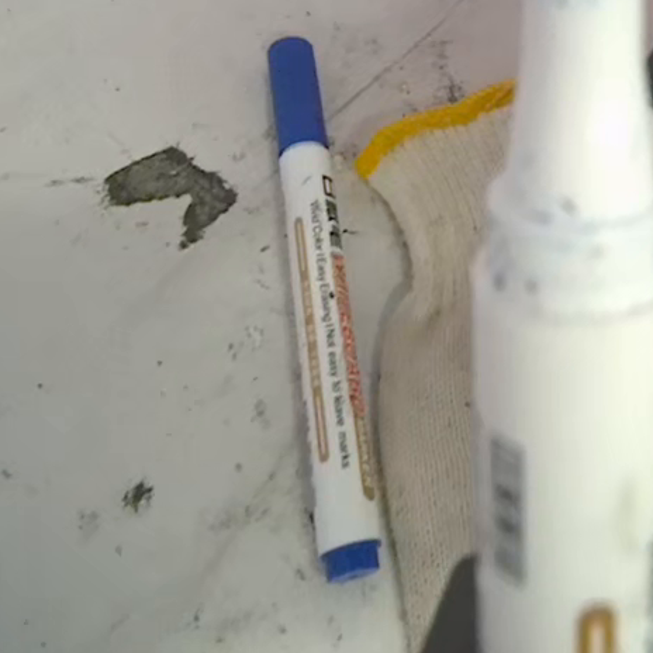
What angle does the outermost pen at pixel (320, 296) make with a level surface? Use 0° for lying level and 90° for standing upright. 1°
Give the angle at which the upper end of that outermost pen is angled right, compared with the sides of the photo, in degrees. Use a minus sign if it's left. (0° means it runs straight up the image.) -7
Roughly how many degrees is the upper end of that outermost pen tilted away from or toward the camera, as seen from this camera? away by 24°
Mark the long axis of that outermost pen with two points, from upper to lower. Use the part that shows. (286, 37) and (356, 577)
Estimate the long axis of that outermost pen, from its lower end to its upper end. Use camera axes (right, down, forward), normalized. (-0.15, -0.92, 0.35)
